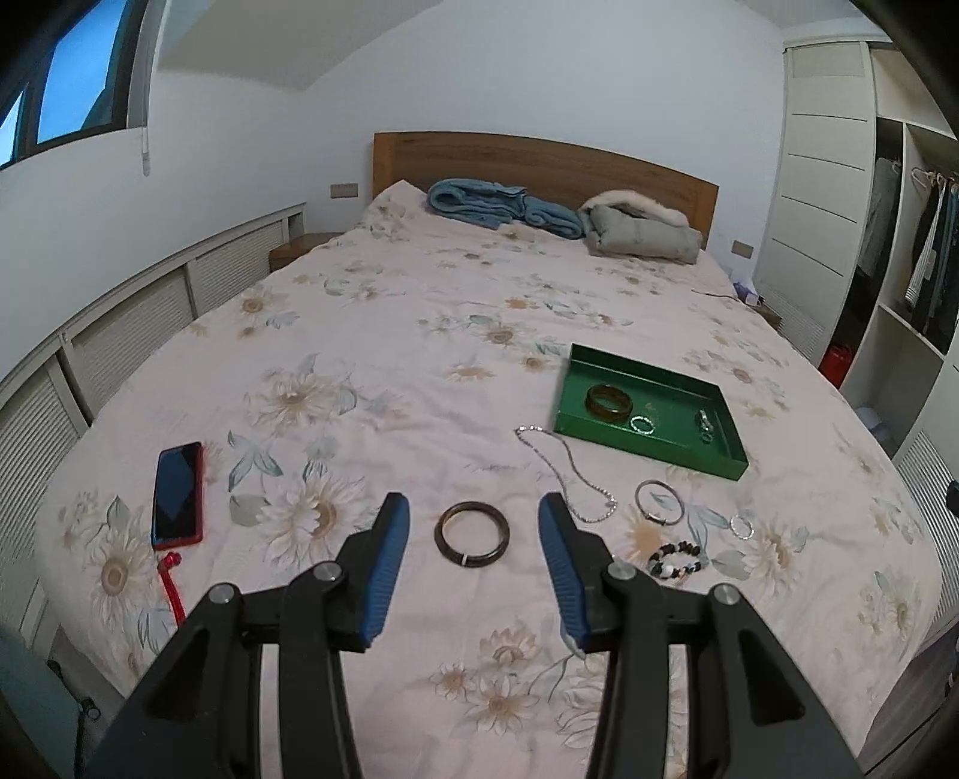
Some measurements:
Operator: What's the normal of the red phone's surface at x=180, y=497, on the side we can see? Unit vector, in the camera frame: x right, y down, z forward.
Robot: x=0.11, y=-0.79, z=-0.60
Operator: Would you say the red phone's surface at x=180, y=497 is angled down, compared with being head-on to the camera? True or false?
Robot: false
